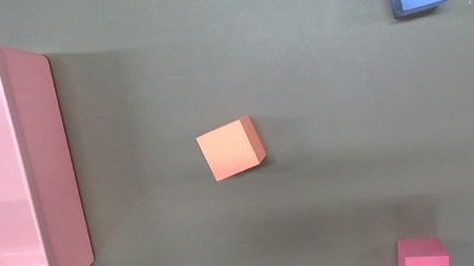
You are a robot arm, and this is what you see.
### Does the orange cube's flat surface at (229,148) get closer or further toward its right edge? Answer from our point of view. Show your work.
Normal (right, down, forward): (-0.18, 0.09, -0.98)
Result: closer

